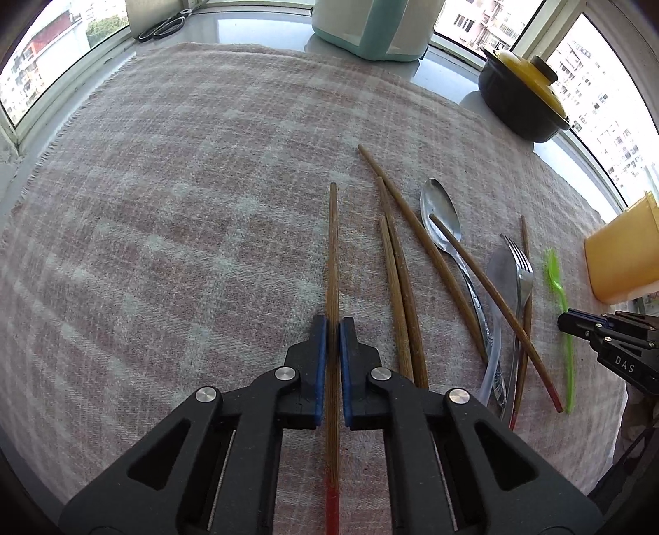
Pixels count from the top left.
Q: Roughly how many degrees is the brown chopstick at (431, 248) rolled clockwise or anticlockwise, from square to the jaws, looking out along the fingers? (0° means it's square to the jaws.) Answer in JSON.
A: {"direction": "anticlockwise", "degrees": 32}
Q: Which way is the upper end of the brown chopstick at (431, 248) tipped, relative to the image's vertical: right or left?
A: left
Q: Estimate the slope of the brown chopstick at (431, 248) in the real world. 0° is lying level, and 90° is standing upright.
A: 0 degrees
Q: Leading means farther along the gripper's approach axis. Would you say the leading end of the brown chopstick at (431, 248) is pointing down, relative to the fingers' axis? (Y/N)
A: N
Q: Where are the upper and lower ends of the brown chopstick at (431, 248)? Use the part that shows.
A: (358, 144) and (488, 360)
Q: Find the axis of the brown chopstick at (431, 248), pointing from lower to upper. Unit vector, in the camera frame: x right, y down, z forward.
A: x=-0.47, y=-0.86, z=0.19
